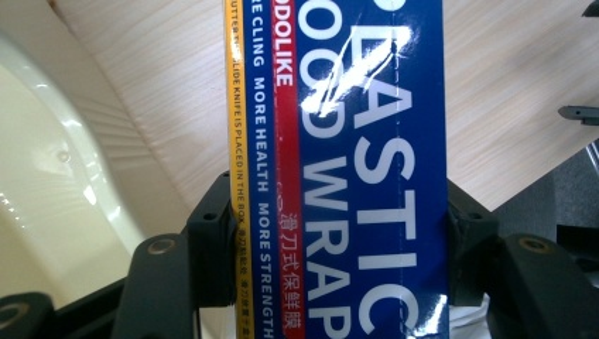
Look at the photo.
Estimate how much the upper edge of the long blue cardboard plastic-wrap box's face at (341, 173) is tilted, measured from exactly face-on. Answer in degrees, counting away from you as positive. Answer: -1
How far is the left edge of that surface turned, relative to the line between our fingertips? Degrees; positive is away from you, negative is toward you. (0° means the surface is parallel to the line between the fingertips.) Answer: -1
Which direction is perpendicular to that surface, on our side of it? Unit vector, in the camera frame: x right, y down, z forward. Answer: [0.02, 0.01, -1.00]
